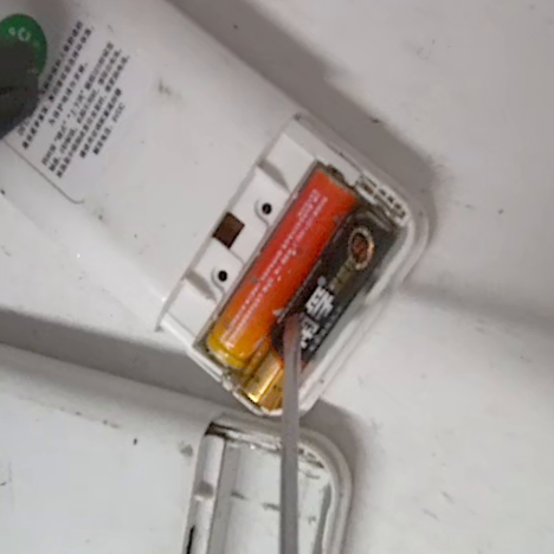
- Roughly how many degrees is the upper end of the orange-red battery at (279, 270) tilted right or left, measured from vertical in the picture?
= 32 degrees right.
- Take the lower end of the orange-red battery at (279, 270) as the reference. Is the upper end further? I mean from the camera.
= No.
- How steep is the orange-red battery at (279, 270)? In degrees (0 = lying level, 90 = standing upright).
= 0 degrees.
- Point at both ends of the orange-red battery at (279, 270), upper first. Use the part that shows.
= (338, 177) and (220, 362)
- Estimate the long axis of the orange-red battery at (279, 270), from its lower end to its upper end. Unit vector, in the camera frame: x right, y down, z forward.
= [0.55, -0.81, -0.19]
